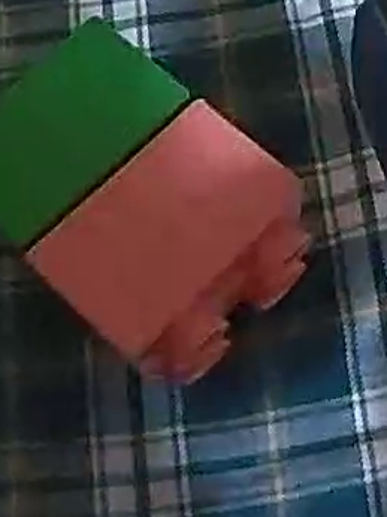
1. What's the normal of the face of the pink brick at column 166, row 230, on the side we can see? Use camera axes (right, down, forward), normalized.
[-0.04, -0.22, -0.97]
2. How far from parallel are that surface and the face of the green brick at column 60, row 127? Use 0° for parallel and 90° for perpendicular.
3°
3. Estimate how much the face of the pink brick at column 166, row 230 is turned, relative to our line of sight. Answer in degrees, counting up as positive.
14
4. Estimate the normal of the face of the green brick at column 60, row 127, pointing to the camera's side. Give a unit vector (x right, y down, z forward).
[-0.07, -0.25, -0.96]
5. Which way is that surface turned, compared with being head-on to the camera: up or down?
up
